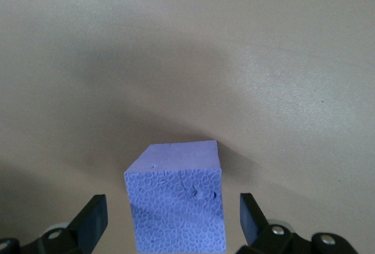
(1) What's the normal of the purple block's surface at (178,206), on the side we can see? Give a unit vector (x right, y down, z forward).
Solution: [-0.10, 0.19, -0.98]
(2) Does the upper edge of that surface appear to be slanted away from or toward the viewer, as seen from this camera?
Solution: toward
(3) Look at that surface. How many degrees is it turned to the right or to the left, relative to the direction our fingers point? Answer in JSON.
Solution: {"direction": "left", "degrees": 6}
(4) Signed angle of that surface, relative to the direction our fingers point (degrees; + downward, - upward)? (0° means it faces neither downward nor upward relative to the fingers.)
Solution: 1
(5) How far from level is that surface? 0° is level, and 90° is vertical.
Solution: 3 degrees
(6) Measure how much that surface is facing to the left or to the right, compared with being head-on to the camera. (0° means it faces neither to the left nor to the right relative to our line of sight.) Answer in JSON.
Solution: {"direction": "left", "degrees": 9}
